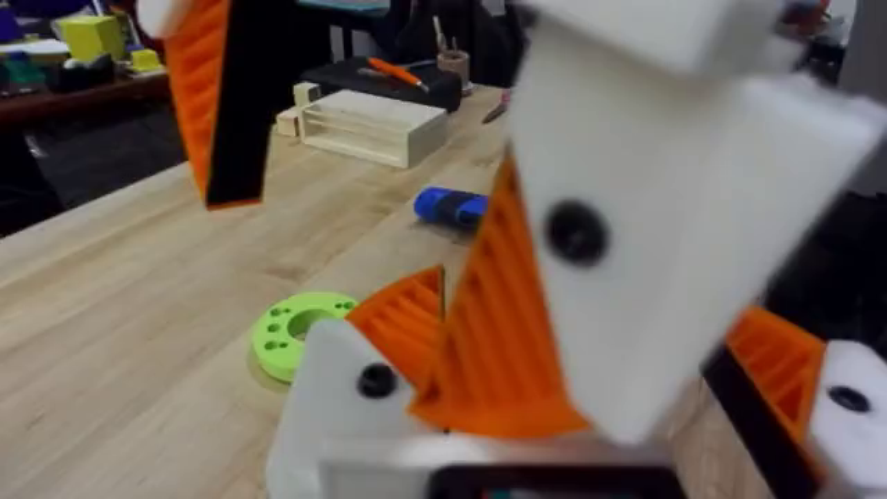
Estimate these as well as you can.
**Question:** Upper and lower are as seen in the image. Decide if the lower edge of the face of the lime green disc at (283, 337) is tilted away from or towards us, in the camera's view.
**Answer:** Towards us

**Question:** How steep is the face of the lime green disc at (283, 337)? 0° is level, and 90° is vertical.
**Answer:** 0°

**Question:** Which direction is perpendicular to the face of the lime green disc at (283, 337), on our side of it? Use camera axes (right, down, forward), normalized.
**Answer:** [0.04, -0.84, -0.55]

